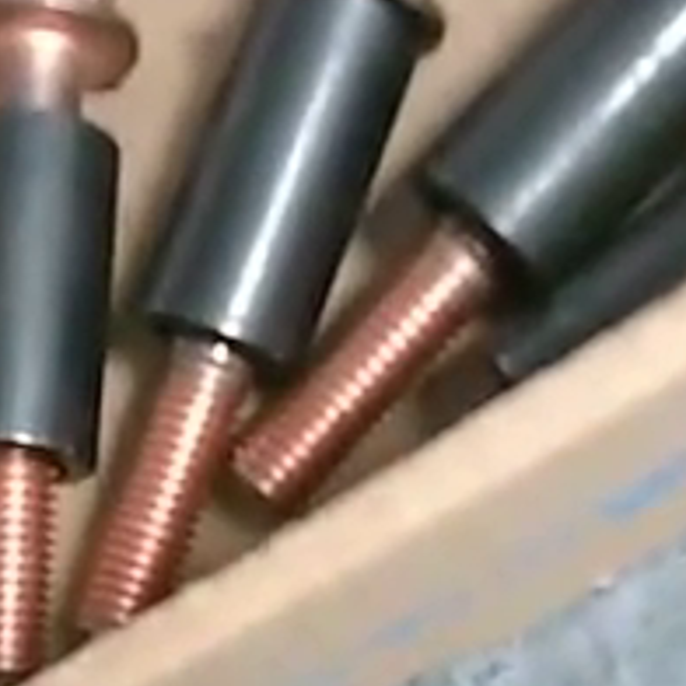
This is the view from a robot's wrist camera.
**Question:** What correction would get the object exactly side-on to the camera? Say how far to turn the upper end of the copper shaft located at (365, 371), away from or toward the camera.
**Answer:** turn it toward the camera by 4 degrees

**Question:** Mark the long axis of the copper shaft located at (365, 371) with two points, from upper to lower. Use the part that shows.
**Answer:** (482, 244) and (254, 490)

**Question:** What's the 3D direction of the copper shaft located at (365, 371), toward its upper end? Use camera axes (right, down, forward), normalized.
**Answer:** x=0.68, y=-0.73, z=0.08

